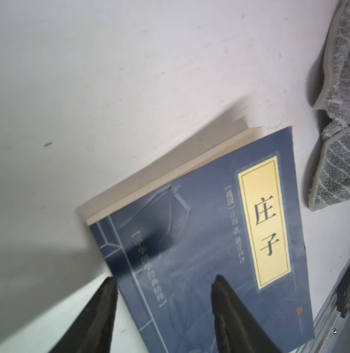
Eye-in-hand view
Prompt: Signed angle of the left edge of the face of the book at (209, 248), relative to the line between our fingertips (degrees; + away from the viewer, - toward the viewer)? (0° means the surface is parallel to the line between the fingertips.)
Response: -19

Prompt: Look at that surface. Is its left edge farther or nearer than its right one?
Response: nearer

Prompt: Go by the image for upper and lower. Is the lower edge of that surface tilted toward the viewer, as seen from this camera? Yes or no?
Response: no

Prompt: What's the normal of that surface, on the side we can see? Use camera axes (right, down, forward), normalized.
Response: (0.36, 0.22, -0.91)

